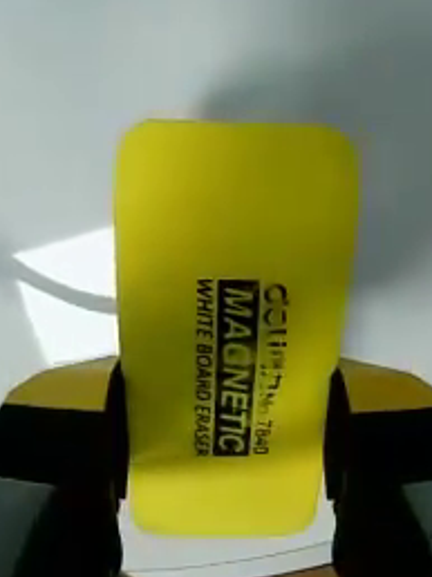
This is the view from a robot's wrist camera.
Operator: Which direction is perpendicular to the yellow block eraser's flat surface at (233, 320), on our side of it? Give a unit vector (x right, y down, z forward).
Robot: [0.02, 0.28, -0.96]
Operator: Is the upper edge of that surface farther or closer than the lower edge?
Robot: Closer
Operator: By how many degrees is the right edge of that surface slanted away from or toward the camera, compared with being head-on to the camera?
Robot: Away by 4 deg
